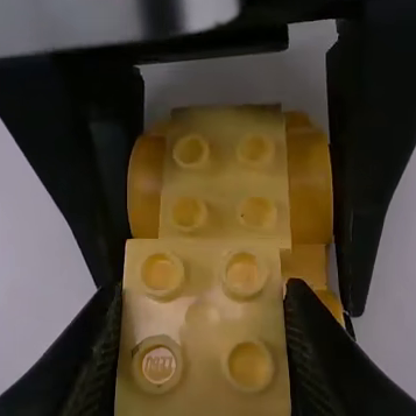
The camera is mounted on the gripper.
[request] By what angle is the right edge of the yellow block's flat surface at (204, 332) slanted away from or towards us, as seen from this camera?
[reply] 1° towards
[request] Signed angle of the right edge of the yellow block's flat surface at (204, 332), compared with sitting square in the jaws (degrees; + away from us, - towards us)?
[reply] -1
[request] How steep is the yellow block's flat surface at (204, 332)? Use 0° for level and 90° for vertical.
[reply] 6°
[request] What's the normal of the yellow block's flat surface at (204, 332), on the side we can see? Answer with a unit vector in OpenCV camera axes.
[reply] (-0.02, -0.30, -0.95)
